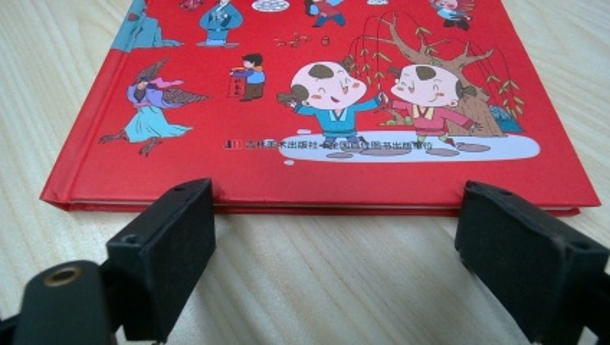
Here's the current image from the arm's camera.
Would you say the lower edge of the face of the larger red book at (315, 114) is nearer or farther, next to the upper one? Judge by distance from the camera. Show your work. Normal (right, down, forward): x=0.00, y=-0.48, z=-0.88
Result: nearer
